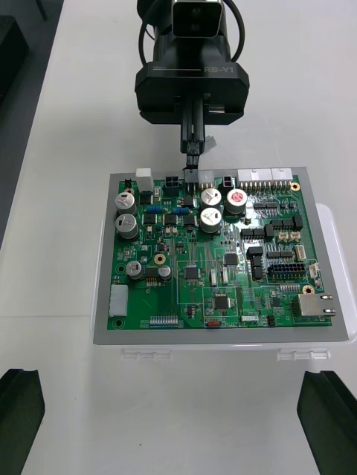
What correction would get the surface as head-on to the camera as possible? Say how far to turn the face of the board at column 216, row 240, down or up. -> Turn it 24° down
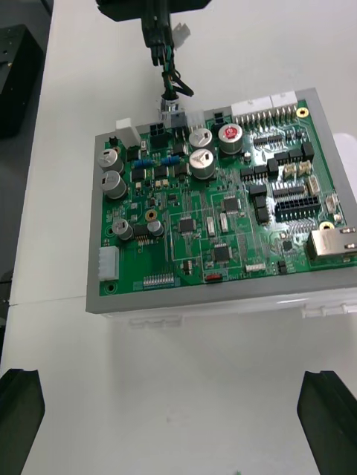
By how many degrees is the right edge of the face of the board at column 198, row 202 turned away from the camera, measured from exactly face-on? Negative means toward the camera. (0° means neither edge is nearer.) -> -10
